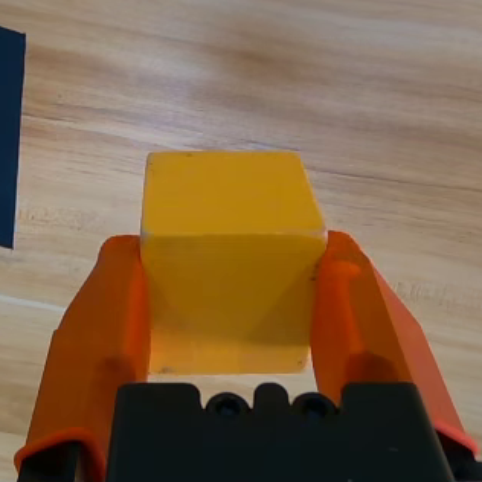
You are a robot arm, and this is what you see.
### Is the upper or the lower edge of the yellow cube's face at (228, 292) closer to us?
upper

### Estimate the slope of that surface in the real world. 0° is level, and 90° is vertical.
12 deg

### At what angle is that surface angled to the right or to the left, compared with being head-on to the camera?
right by 3 deg

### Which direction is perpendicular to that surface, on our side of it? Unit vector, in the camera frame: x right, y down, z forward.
x=0.06, y=0.59, z=-0.80

